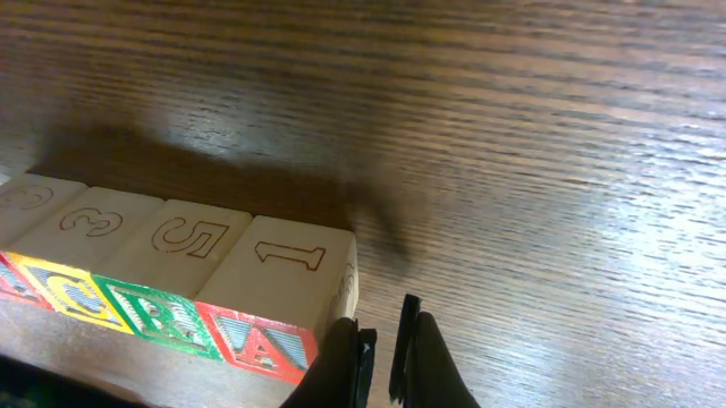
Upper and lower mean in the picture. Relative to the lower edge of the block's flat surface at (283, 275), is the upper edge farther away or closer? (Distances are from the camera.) farther away
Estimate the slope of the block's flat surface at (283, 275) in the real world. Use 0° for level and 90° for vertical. 88 degrees
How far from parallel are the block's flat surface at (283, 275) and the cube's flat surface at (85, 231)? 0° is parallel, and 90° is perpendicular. 3 degrees
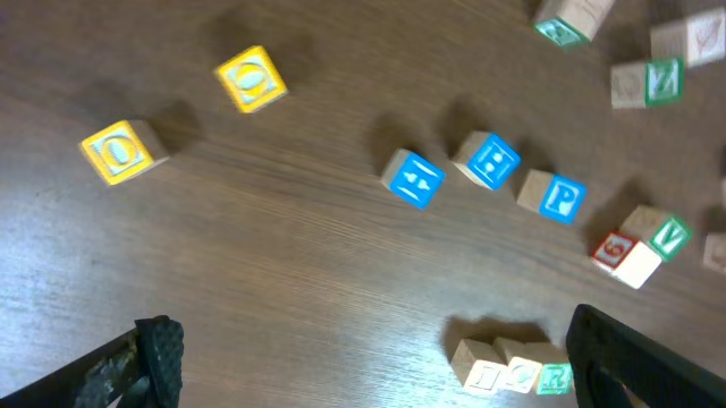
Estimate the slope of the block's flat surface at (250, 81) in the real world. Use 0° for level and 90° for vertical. 2 degrees
